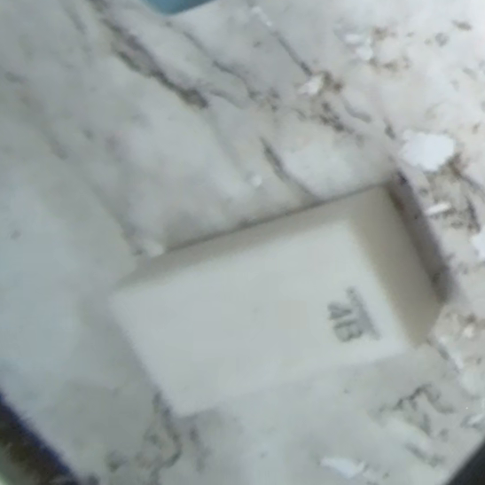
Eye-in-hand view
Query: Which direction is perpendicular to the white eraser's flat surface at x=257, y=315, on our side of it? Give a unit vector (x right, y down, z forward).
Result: x=-0.59, y=0.51, z=-0.63
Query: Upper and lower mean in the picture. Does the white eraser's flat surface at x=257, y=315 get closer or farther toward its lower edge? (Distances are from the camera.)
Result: farther
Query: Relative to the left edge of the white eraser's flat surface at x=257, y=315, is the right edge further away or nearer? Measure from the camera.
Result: nearer
